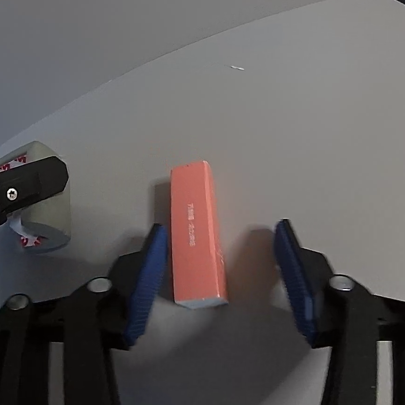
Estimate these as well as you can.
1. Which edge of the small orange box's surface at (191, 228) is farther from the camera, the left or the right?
Left.
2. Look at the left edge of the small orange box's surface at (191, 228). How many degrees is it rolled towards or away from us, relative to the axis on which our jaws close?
Away by 14 deg.
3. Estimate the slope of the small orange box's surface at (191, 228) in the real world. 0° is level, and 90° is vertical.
3 deg.
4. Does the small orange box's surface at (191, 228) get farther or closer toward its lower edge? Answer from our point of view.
Closer.
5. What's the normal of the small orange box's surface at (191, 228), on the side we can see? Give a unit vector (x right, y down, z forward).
x=-0.29, y=-0.47, z=-0.83
